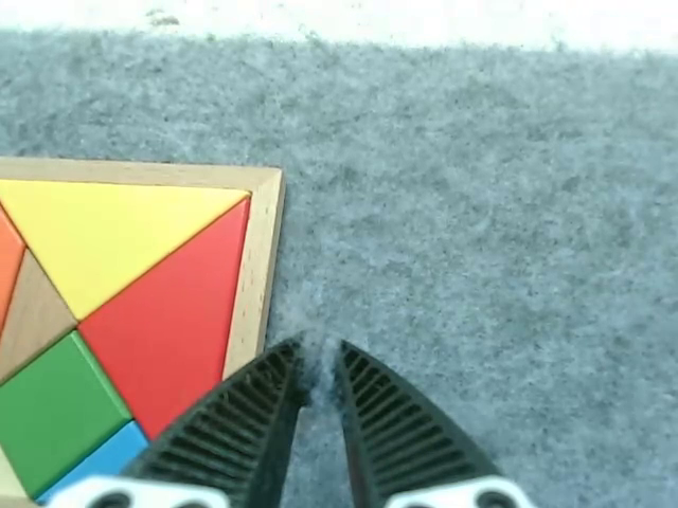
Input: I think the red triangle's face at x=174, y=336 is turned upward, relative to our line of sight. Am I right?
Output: Yep
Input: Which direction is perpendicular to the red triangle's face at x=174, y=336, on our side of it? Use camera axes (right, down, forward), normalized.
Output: [-0.05, -0.33, -0.94]
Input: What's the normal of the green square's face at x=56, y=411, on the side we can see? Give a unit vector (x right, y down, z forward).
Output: [-0.07, -0.33, -0.94]
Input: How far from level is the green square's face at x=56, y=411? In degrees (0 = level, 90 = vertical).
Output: 0 degrees
